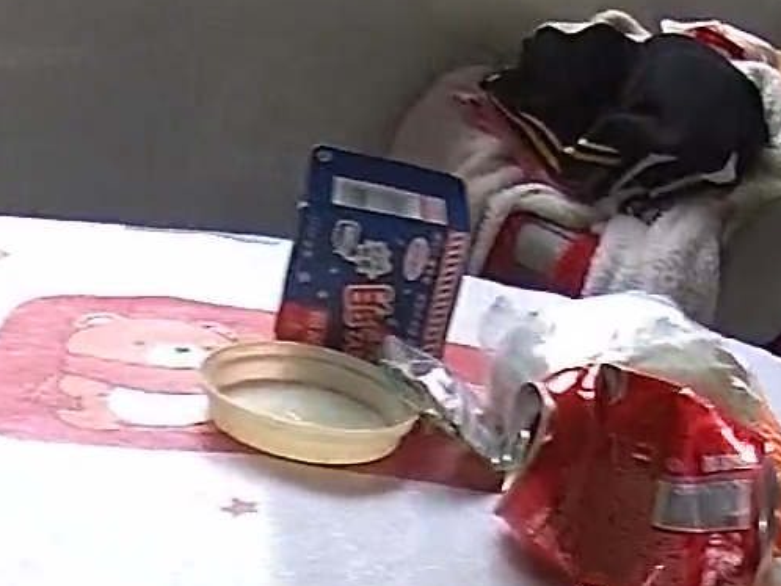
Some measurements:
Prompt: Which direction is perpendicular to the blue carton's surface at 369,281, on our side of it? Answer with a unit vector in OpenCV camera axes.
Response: [0.12, 0.31, -0.94]

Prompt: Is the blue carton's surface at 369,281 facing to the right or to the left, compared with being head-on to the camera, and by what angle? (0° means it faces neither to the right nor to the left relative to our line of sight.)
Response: 6 deg right

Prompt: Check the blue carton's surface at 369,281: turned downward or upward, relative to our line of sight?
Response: down

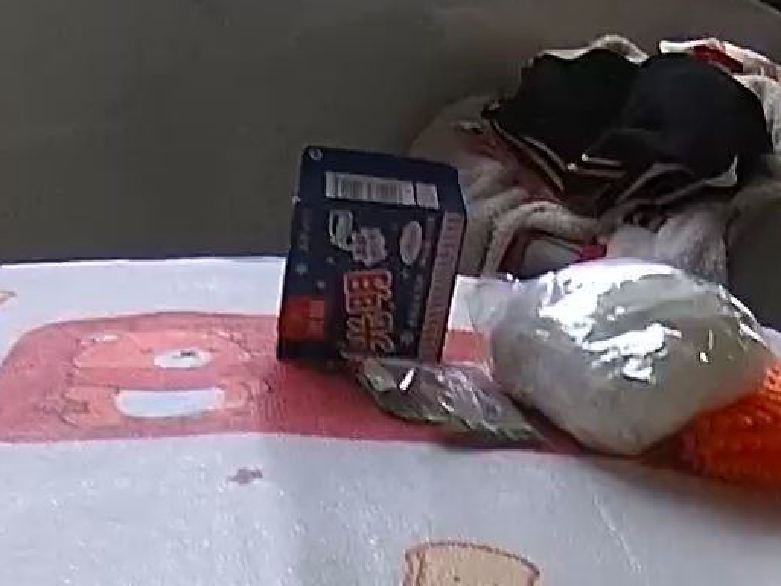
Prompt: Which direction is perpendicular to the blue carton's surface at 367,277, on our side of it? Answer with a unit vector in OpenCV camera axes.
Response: [0.13, 0.26, -0.96]

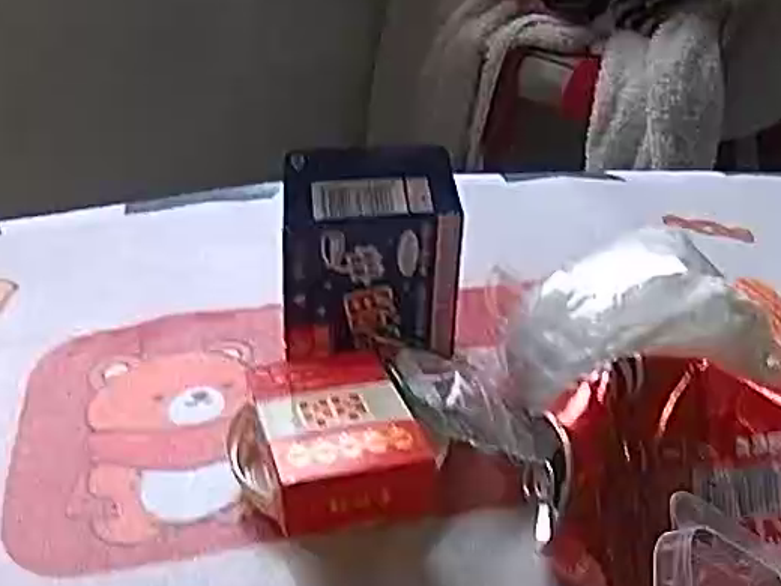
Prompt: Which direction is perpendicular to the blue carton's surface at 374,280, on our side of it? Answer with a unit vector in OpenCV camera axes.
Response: [0.17, 0.48, -0.86]

